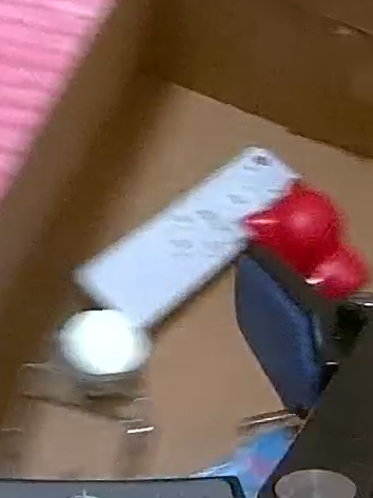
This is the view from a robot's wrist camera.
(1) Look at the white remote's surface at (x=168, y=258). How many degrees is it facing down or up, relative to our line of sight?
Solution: 32 degrees up.
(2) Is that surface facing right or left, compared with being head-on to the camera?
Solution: Right.
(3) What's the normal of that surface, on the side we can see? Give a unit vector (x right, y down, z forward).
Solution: [0.23, -0.53, -0.82]
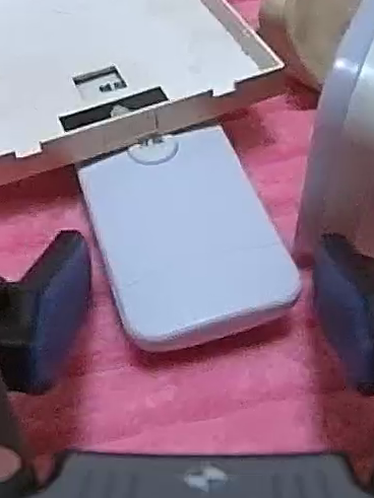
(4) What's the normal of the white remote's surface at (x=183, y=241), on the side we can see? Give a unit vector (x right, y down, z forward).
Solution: [-0.03, -0.57, -0.82]
